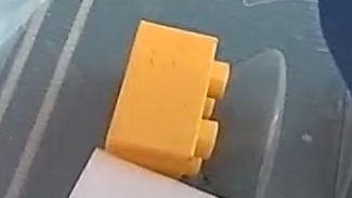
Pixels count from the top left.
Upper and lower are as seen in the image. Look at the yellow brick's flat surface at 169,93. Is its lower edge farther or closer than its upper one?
closer

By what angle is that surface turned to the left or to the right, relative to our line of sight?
to the right by 11°

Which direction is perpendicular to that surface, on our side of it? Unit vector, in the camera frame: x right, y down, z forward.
(0.20, -0.30, -0.93)

